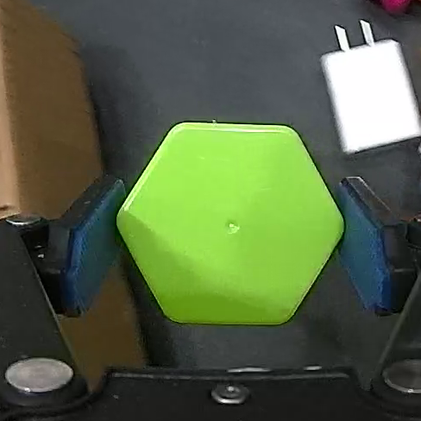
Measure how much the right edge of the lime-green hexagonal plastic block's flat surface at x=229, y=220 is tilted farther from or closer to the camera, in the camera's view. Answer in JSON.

{"direction": "closer", "degrees": 4}

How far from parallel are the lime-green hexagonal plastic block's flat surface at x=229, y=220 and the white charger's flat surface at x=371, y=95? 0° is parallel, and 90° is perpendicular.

12 deg.

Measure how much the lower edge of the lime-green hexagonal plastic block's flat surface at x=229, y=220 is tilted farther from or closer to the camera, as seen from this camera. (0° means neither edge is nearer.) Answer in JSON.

{"direction": "farther", "degrees": 5}

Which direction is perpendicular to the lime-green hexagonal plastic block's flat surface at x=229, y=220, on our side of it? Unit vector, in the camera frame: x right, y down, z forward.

(-0.09, 0.08, -0.99)

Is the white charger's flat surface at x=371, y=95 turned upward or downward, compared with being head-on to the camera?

Up.

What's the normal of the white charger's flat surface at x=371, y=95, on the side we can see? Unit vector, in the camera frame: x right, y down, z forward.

(-0.20, -0.10, -0.97)

